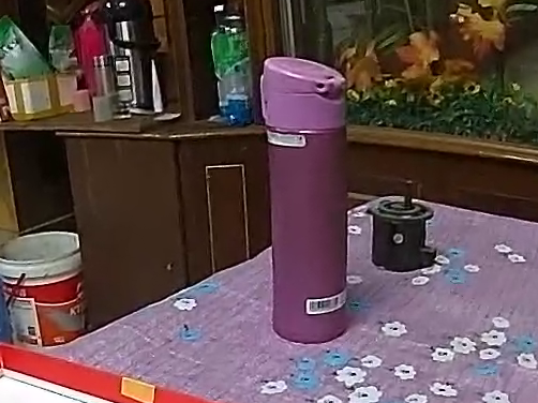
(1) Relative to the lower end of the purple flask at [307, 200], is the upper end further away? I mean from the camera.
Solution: nope
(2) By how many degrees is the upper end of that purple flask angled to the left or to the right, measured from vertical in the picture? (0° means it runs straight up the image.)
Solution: 2 deg left
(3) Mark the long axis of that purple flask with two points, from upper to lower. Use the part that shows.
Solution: [297, 56] and [308, 344]
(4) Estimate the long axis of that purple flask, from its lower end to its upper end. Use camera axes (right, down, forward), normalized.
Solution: x=-0.04, y=-0.96, z=-0.27
